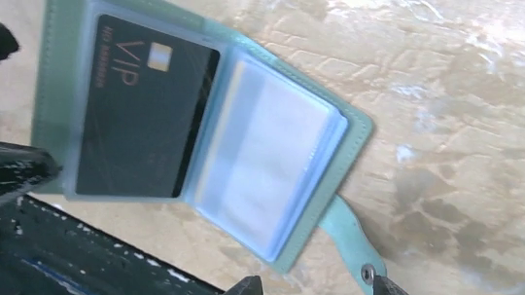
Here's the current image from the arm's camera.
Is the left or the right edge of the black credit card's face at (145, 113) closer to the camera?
left
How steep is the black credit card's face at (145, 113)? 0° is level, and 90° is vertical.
65 degrees
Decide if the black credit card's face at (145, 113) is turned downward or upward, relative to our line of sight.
down
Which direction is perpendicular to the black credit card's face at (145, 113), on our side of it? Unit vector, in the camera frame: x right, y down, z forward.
x=0.49, y=0.48, z=-0.73
